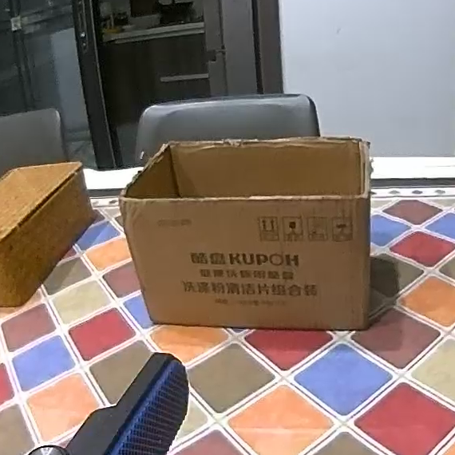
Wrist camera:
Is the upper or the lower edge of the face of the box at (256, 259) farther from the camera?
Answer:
lower
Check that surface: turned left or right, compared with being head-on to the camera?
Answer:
left
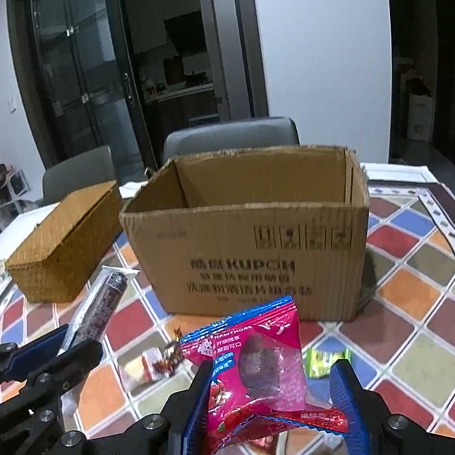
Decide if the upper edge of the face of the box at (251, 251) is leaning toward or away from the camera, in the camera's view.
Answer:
toward
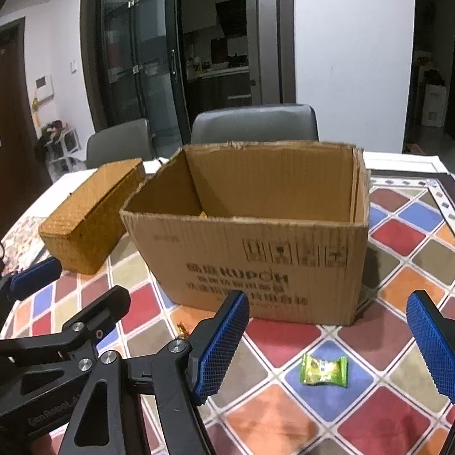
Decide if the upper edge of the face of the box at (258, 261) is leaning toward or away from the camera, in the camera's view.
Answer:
toward
